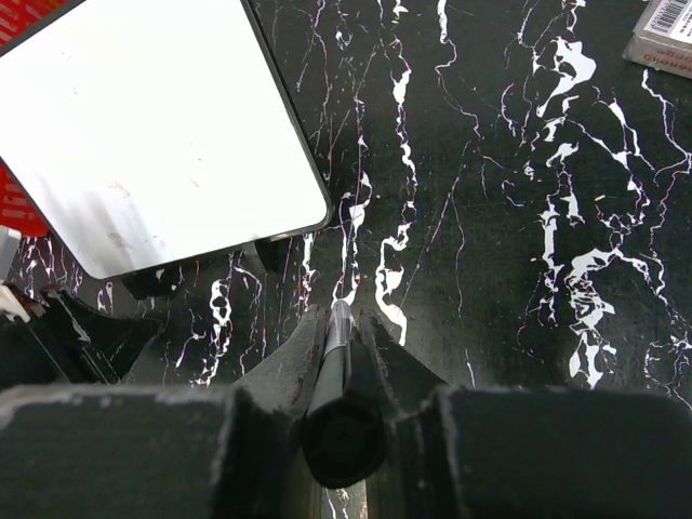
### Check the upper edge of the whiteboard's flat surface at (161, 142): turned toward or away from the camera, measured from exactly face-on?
Toward

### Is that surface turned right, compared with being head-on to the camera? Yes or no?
No

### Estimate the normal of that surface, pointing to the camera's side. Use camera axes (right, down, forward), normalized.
(-0.20, 0.54, -0.82)

